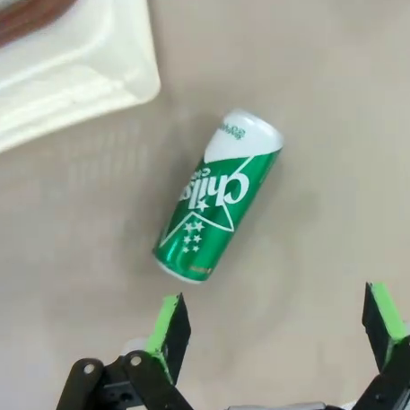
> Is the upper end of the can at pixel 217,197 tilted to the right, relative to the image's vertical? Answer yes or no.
Yes
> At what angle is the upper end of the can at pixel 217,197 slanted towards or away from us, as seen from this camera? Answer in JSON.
{"direction": "towards", "degrees": 7}
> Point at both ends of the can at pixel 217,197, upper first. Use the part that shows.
260,119 and 176,276
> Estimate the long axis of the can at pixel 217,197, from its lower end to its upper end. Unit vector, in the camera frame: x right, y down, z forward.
[0.46, -0.87, -0.16]
